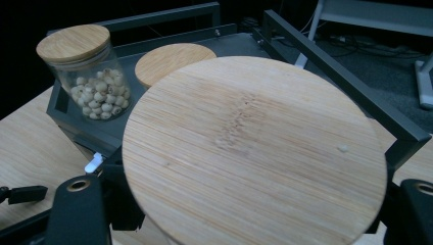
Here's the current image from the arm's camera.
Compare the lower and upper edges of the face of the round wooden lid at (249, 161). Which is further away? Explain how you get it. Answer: Normal (right, down, forward): [-0.01, -0.61, -0.79]
Result: the upper edge
